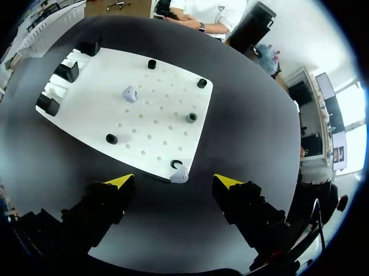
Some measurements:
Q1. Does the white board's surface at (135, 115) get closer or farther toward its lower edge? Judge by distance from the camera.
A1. Closer.

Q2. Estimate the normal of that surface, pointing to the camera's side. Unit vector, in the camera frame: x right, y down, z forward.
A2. [0.28, -0.17, -0.95]

